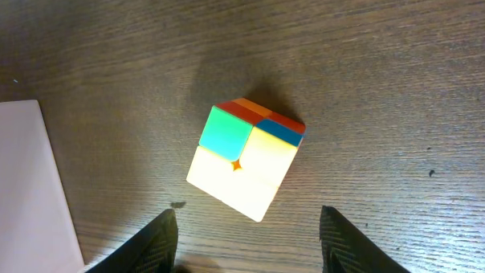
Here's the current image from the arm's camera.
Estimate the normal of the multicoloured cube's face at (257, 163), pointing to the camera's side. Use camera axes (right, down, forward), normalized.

x=-0.33, y=0.21, z=-0.92

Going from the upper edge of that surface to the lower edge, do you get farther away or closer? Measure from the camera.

Farther away.

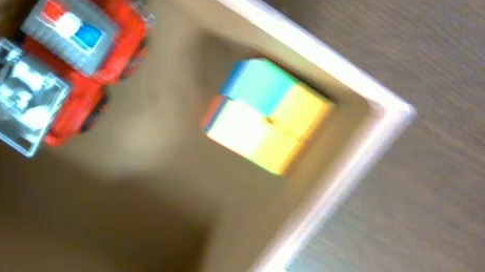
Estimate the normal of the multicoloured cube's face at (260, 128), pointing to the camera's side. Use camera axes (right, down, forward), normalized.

x=0.08, y=0.21, z=-0.98

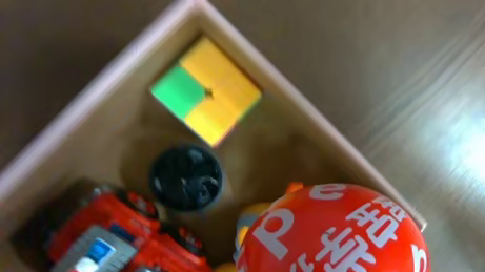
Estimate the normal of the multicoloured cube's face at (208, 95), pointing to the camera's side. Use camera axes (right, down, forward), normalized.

x=0.03, y=0.02, z=-1.00

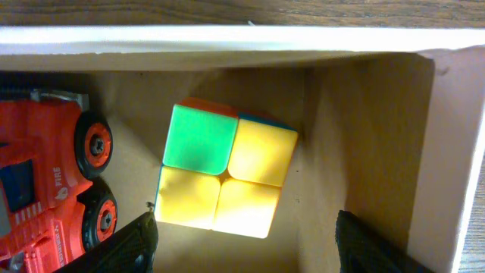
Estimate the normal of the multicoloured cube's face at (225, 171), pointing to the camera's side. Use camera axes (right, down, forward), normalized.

x=0.09, y=0.23, z=-0.97

